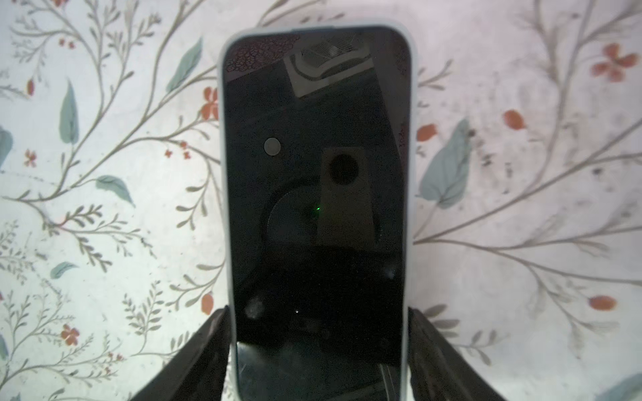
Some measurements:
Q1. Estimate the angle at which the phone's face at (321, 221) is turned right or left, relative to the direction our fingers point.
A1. 9° left

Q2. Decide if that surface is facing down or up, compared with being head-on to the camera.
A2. down

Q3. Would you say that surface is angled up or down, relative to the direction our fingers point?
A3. up

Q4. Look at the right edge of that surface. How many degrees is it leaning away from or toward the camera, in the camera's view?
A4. 7° toward

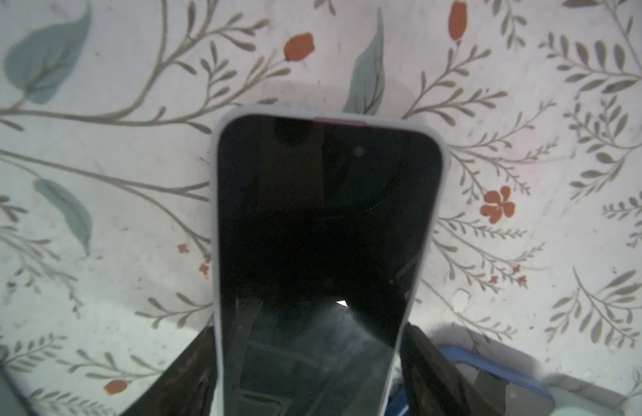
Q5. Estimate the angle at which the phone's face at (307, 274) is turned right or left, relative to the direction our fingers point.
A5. 3° right

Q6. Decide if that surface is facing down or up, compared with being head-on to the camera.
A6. down

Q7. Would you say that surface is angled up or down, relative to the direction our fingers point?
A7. up

